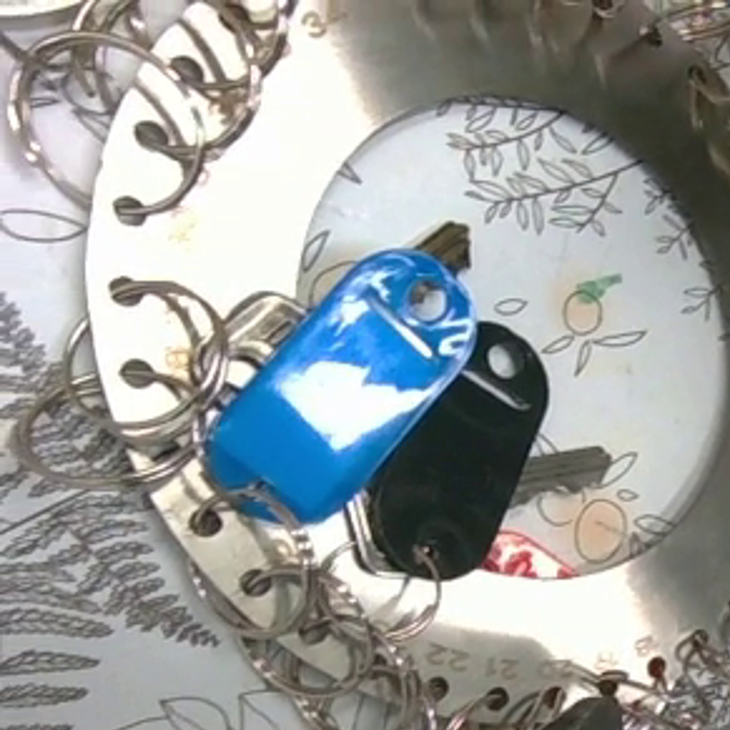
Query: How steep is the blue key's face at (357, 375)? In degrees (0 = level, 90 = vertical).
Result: 3 degrees
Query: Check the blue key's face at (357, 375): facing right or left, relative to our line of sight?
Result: Right
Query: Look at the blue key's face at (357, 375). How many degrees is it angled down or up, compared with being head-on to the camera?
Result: 5 degrees up
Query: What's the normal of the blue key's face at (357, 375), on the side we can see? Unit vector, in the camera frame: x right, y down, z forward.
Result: (0.24, -0.09, -0.97)
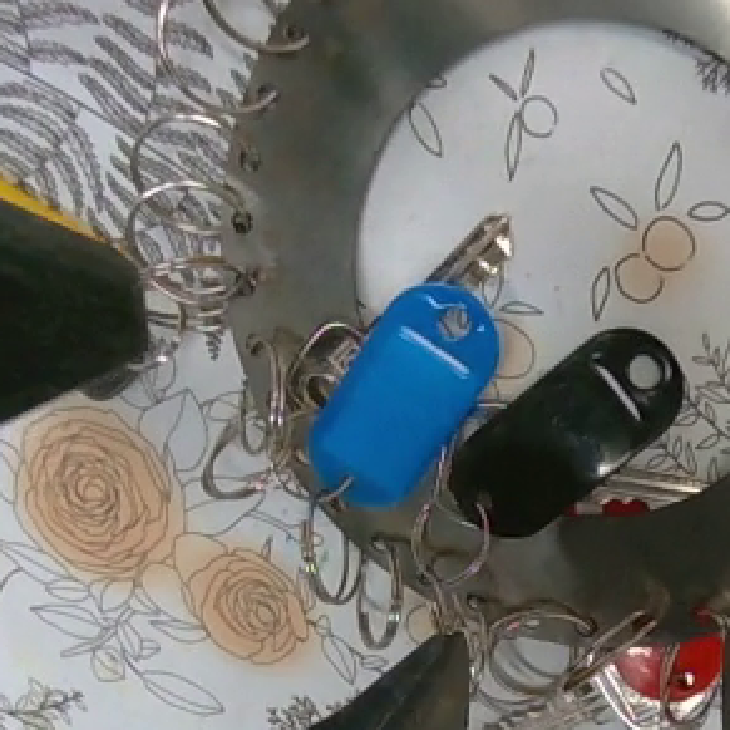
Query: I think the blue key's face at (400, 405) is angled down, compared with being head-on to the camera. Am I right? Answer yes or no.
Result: Yes
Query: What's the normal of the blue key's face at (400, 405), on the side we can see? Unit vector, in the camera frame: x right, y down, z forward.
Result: (-0.30, 0.27, -0.91)
